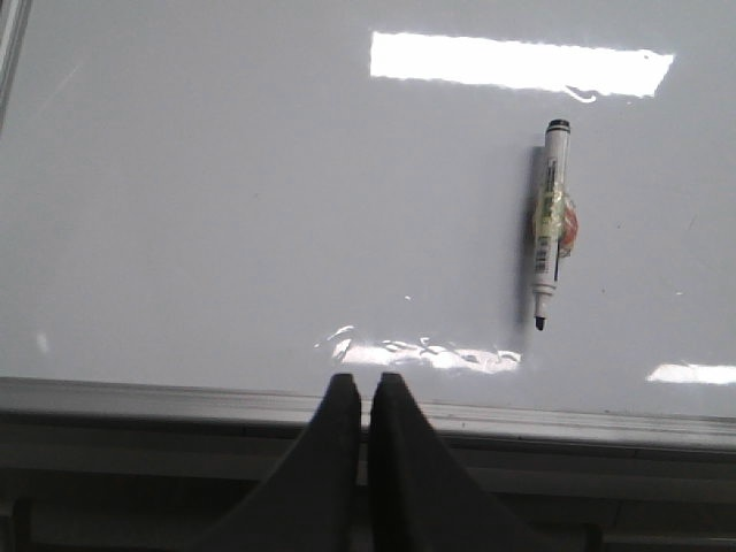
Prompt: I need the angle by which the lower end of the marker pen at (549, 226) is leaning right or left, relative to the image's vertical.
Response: left by 5°

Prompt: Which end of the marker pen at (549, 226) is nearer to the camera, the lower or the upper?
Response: the lower end

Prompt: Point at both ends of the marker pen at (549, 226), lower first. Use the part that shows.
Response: (541, 329) and (558, 120)

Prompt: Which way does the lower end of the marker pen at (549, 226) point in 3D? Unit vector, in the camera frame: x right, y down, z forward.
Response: [-0.15, 0.97, -0.19]

